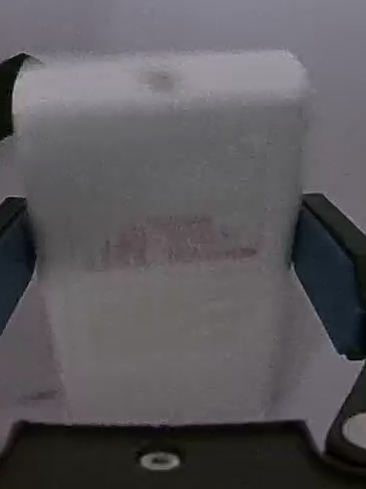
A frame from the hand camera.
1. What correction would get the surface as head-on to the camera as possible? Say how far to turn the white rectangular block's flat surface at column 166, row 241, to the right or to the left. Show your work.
Normal (right, down, forward): x=0.04, y=0.44, z=-0.90
Result: Turn it left by 1°.
